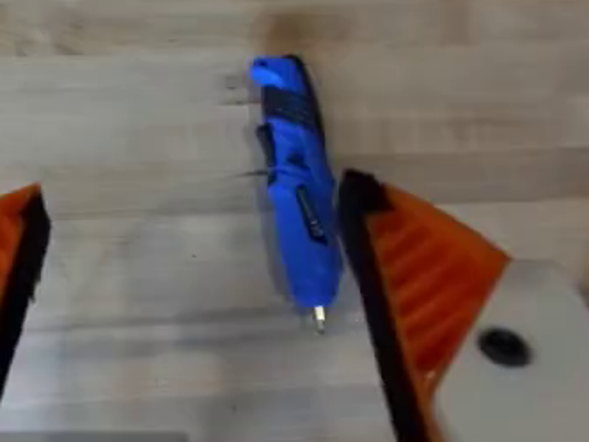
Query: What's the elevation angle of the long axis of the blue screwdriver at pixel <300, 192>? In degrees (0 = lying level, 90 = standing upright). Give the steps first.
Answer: Ends: lower <316, 333>; upper <284, 52>
Axis, upper to lower (right, down, forward): [0.11, 0.98, -0.15]
Up: [0.28, -0.13, -0.95]
Result: 3°
